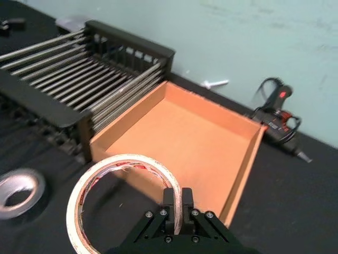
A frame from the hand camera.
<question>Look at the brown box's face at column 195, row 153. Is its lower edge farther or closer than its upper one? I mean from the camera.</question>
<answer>Closer</answer>
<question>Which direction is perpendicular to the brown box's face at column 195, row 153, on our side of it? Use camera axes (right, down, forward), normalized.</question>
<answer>(0.14, -0.71, -0.68)</answer>
